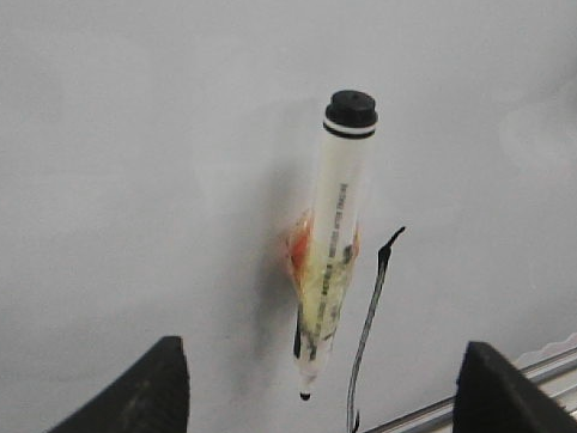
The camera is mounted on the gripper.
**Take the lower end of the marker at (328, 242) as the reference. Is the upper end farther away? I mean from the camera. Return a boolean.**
false

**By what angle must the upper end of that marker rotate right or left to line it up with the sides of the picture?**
turn it left by 10°

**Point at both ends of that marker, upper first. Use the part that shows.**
(354, 90) and (301, 399)

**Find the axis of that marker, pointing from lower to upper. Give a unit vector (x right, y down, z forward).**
[0.09, -0.80, -0.60]

